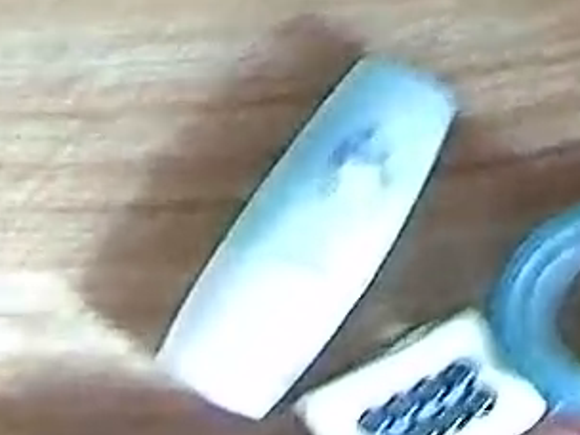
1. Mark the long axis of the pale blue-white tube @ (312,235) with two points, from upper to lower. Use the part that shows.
(412,63) and (206,401)
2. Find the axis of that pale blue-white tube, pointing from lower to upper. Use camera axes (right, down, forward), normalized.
(0.48, -0.85, 0.22)
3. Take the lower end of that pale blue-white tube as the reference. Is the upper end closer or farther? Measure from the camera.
farther
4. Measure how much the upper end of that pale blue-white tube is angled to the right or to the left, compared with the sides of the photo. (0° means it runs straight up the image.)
right by 31°
